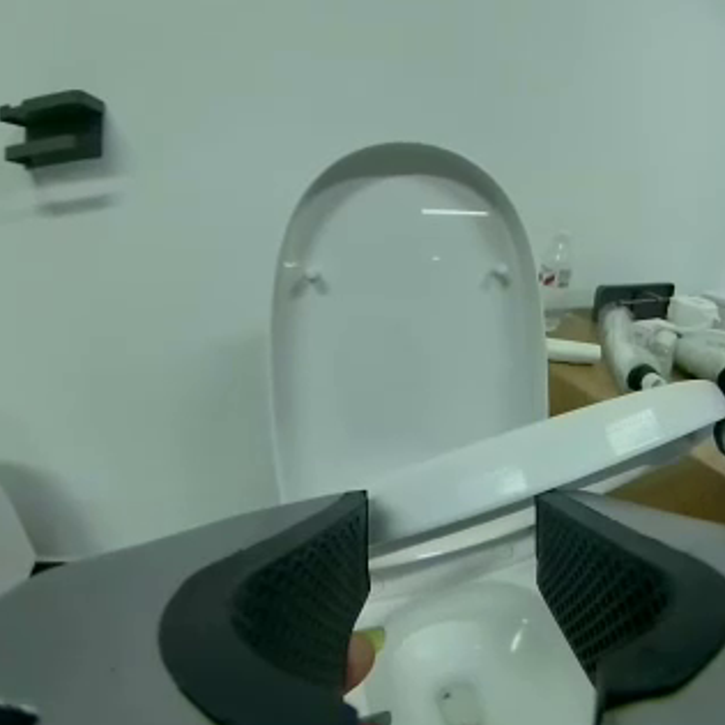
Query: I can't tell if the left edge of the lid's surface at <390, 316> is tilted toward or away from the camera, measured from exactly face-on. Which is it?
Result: Toward
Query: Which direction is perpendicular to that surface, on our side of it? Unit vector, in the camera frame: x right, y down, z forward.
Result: x=0.09, y=0.22, z=-0.97
